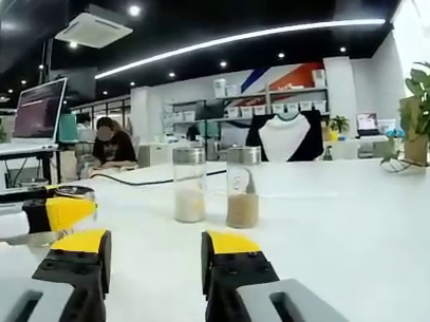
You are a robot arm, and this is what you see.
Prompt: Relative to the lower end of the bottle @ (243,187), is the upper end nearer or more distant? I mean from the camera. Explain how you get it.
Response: Ends: upper (243,147); lower (241,227)
Axis, lower to upper (right, down, forward): [-0.02, -0.99, -0.12]
Result: nearer

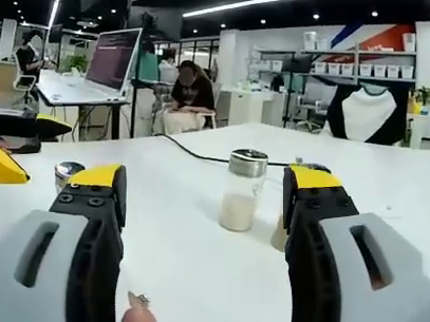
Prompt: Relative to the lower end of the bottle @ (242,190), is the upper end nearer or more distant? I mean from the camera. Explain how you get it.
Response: Ends: upper (252,150); lower (231,230)
Axis, lower to upper (right, down, forward): [0.17, -0.91, -0.37]
Result: nearer

